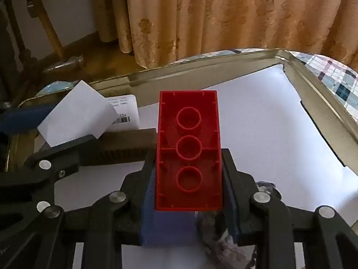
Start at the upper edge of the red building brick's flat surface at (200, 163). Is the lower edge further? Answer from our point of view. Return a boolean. False
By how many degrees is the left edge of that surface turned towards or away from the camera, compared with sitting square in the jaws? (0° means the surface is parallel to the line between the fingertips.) Away from the camera by 7°.
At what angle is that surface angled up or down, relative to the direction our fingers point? Up by 42°.
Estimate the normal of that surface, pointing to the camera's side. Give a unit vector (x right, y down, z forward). x=-0.15, y=-0.30, z=-0.94
